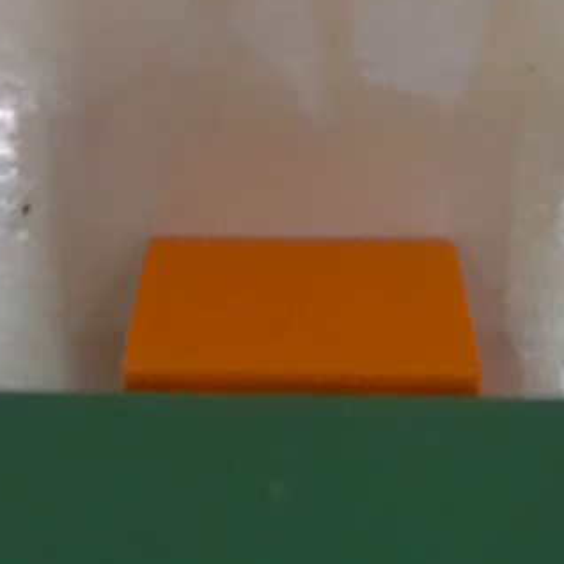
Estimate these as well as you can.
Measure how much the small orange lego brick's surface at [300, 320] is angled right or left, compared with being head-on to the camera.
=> Right by 3 degrees.
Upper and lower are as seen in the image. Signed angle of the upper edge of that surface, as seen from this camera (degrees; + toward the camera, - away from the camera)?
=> -50
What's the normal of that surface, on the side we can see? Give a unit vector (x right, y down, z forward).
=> x=0.02, y=-0.79, z=-0.62
